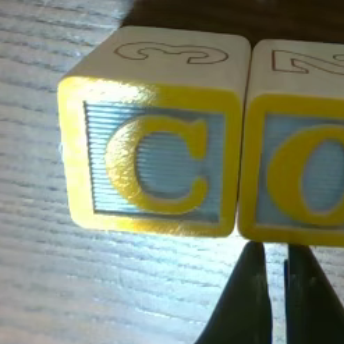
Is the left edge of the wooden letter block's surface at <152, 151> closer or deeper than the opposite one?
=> Deeper
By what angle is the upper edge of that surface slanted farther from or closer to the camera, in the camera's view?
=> 28 degrees closer
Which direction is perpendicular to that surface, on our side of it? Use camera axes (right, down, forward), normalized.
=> [-0.21, 0.49, -0.85]
